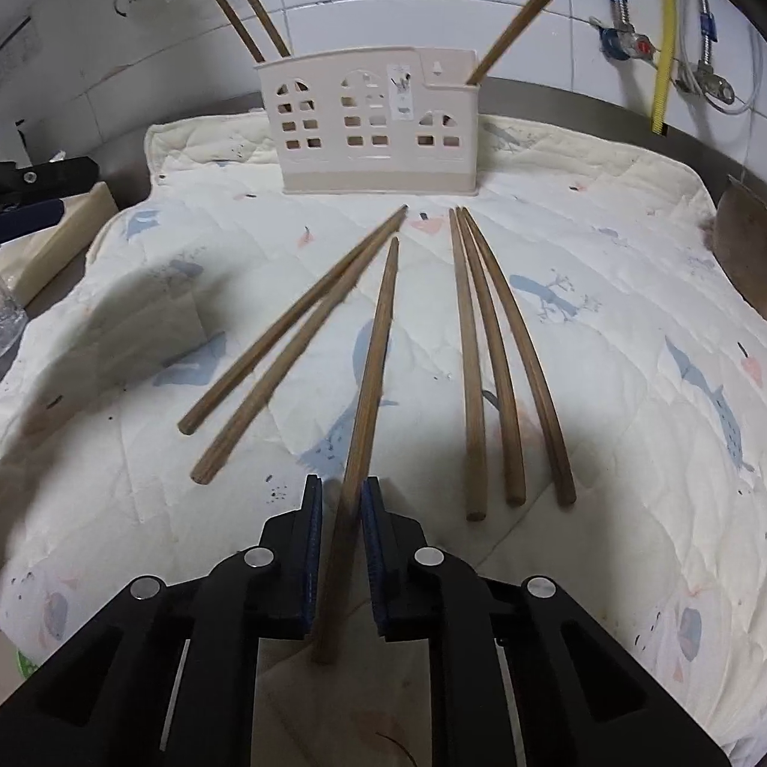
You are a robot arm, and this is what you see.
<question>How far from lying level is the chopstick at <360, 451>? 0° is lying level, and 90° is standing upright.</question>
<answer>0 deg.</answer>
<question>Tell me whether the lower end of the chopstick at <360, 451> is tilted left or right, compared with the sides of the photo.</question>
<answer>Left.</answer>
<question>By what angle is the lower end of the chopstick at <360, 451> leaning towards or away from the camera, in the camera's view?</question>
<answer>Towards by 42 deg.</answer>
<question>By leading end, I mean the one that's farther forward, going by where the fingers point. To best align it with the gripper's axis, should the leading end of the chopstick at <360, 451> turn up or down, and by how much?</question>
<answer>Turn it down by 38 deg.</answer>
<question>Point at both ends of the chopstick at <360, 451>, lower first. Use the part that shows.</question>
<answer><318, 663> and <394, 236></answer>
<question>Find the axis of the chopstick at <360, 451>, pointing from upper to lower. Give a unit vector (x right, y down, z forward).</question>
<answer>[-0.11, 0.77, -0.63]</answer>
